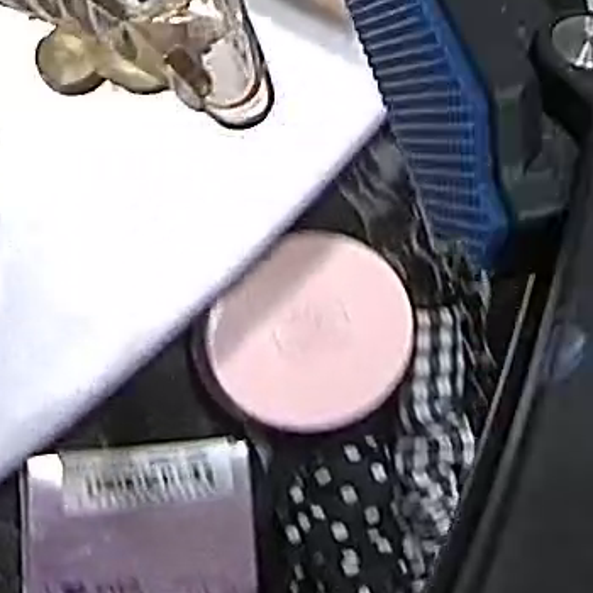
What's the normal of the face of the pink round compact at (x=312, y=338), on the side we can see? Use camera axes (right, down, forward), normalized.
[0.30, -0.12, -0.95]

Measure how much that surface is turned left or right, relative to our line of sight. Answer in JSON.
{"direction": "right", "degrees": 18}

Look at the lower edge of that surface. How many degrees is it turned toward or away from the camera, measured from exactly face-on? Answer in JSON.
{"direction": "toward", "degrees": 5}

